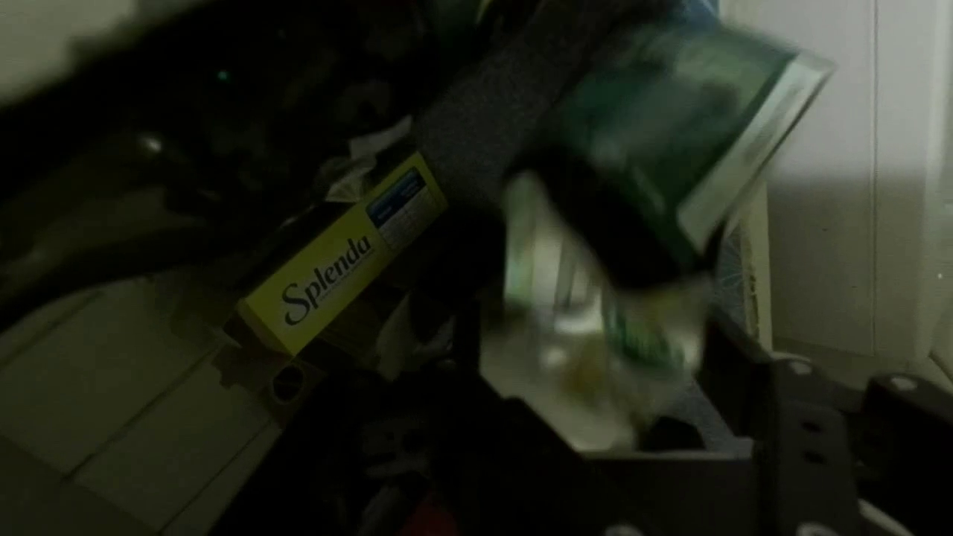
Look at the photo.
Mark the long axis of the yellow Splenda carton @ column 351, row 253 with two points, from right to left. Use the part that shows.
column 436, row 173 and column 260, row 339
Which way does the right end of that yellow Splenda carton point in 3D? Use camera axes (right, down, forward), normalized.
[0.60, -0.67, 0.43]
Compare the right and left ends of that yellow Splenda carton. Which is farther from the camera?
right
